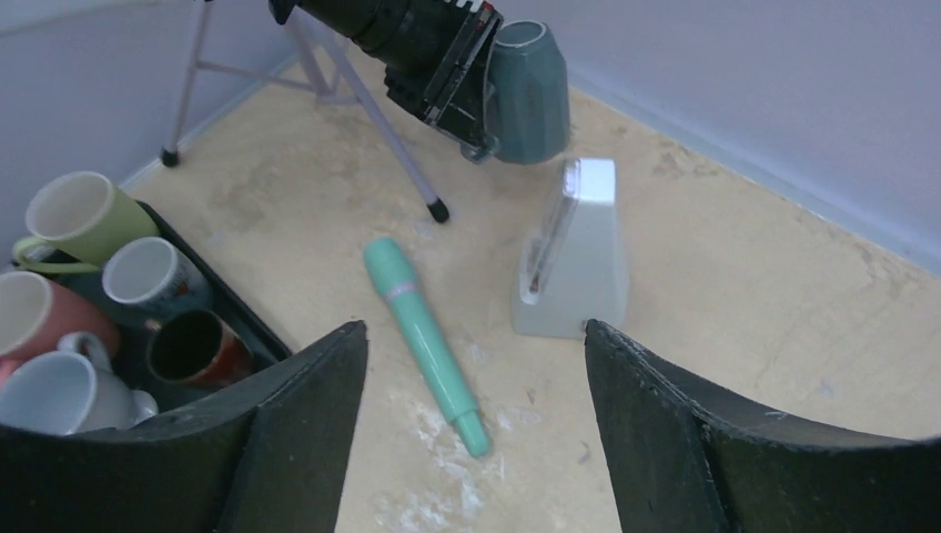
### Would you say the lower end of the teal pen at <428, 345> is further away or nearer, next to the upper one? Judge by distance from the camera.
nearer

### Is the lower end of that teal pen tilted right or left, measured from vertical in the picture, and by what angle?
right by 27°

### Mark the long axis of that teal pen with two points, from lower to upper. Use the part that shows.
<483, 454> and <375, 240>

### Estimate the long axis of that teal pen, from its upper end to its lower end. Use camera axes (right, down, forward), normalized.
x=0.47, y=0.80, z=-0.38

